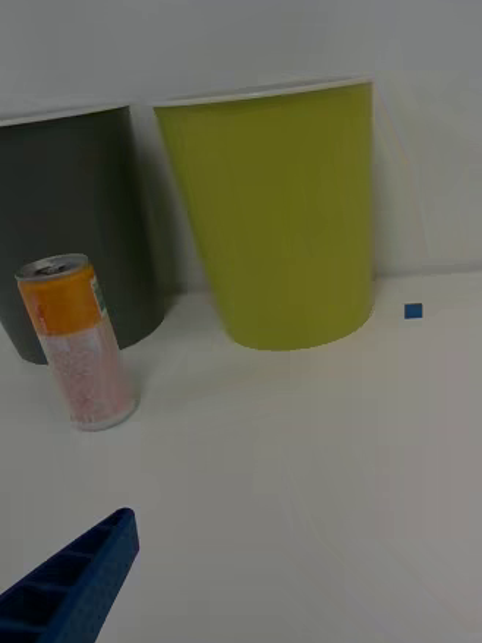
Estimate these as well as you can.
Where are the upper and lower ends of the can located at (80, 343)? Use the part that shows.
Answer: (46, 257) and (113, 424)
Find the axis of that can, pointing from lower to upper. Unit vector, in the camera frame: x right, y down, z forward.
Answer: [-0.21, -0.89, -0.41]
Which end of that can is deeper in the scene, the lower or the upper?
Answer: Lower.
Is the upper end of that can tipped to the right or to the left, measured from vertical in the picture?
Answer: Left.
